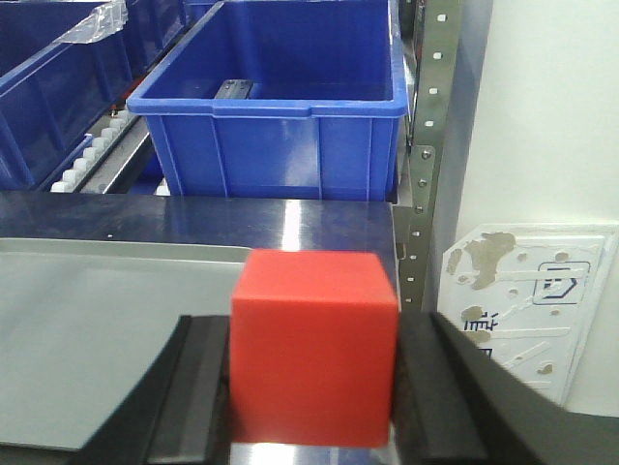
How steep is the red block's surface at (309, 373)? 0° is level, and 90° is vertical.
82°.
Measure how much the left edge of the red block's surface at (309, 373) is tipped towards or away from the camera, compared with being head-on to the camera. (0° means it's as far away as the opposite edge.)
7° towards.
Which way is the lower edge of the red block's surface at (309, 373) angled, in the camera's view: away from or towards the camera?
Away.
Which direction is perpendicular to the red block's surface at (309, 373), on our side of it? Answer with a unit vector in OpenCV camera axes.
(0.09, 0.41, -0.91)
